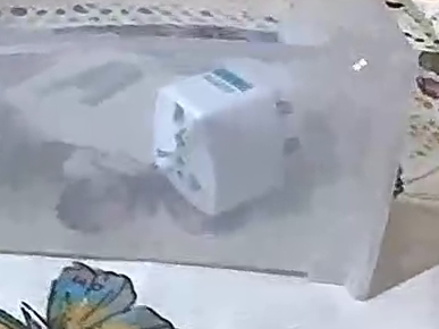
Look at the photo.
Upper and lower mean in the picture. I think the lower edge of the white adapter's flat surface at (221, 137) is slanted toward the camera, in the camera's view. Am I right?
no
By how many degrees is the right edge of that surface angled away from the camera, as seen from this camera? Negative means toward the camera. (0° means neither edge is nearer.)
-3
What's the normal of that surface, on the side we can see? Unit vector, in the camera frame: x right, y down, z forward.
[-0.06, 0.61, -0.79]
